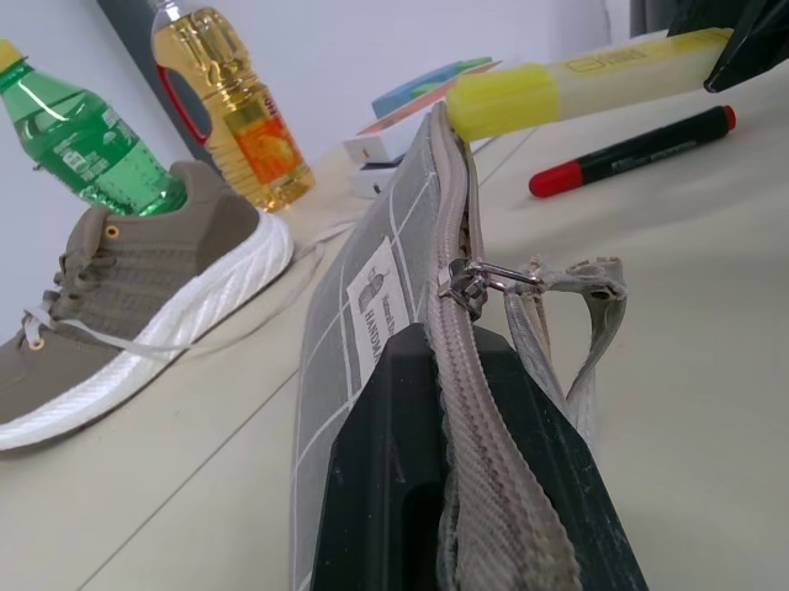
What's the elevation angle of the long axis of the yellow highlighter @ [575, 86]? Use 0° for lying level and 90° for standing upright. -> 14 degrees.
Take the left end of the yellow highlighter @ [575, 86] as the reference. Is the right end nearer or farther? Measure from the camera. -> Farther.
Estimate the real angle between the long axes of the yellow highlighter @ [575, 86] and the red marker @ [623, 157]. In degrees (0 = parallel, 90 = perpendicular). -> 24 degrees.
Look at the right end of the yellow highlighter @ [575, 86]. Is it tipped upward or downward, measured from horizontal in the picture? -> Up.
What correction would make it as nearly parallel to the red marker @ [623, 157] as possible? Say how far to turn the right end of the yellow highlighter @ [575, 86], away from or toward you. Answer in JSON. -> {"turn": "toward", "degrees": 22}
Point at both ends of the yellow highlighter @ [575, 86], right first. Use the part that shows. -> [730, 51] and [448, 115]
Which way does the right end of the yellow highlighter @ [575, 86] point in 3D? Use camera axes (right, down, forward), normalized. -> x=0.96, y=-0.26, z=0.12
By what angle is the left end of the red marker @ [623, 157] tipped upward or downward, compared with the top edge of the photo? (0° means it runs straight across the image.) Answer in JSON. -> {"direction": "down", "degrees": 19}
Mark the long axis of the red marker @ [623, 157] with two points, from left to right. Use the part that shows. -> [530, 190] and [735, 118]
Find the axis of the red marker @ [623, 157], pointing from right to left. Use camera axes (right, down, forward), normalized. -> x=-0.91, y=0.29, z=0.29
